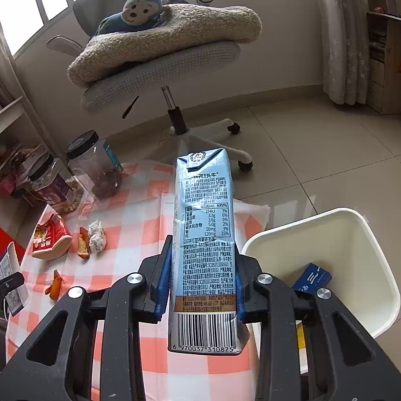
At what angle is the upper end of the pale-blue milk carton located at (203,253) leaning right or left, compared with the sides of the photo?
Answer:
1° right
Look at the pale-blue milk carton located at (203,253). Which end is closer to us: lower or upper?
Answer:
Lower
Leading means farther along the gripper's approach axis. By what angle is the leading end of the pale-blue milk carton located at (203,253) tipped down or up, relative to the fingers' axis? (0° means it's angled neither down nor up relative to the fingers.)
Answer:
40° up
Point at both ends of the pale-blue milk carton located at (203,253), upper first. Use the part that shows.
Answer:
(204,148) and (201,356)
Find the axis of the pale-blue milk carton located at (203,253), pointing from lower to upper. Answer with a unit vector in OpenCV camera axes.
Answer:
[0.02, -0.84, 0.54]
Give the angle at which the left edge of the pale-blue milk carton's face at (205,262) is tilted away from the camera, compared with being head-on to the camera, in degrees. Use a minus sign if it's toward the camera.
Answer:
7
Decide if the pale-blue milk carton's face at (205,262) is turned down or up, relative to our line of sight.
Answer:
Up
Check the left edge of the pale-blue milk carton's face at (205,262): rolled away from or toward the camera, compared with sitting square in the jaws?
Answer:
Away
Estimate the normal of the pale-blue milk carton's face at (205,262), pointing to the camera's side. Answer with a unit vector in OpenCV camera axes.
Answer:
[-0.14, -0.53, -0.83]
